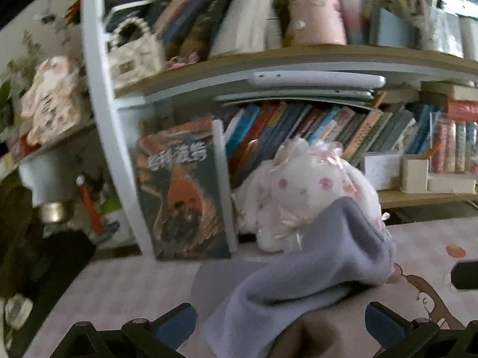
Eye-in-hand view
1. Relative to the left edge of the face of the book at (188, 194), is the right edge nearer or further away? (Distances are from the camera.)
nearer
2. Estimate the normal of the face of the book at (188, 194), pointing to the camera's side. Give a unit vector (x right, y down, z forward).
[-0.39, 0.08, -0.92]
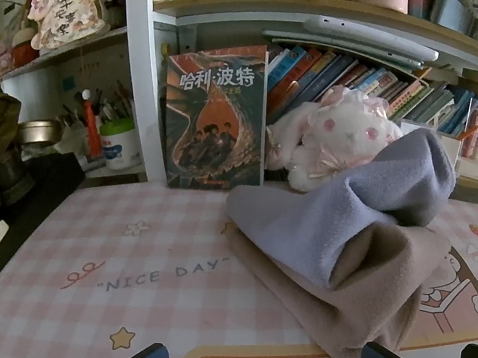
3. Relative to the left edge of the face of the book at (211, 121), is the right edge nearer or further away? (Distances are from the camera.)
nearer
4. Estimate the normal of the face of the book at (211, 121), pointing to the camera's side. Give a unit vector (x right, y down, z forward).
[-0.33, 0.14, -0.93]
